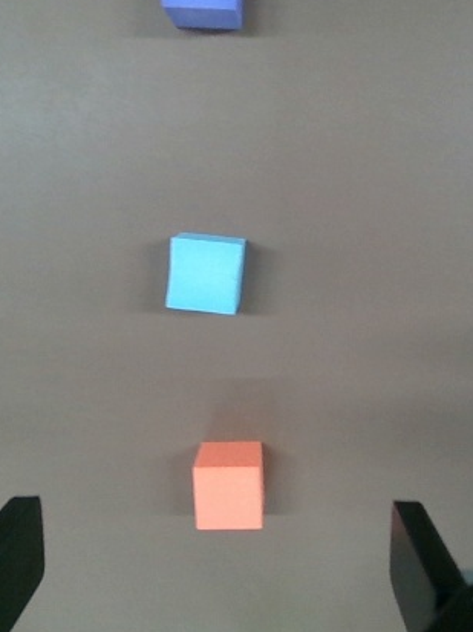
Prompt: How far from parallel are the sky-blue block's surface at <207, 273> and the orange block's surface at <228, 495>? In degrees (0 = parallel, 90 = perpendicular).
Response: 3°

